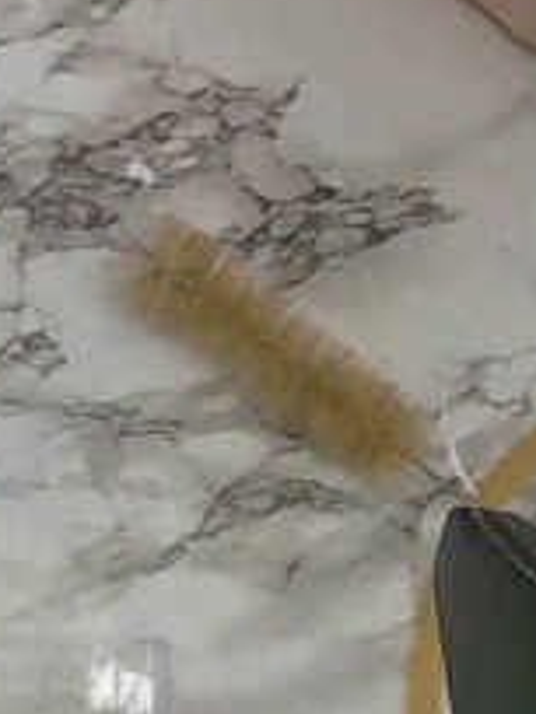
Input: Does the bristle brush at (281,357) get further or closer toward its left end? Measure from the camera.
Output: closer
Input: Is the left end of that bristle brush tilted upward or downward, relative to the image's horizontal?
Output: upward
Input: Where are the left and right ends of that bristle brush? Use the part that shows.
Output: (142,242) and (423,474)
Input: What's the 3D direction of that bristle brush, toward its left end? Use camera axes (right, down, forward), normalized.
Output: [-0.76, -0.63, -0.14]
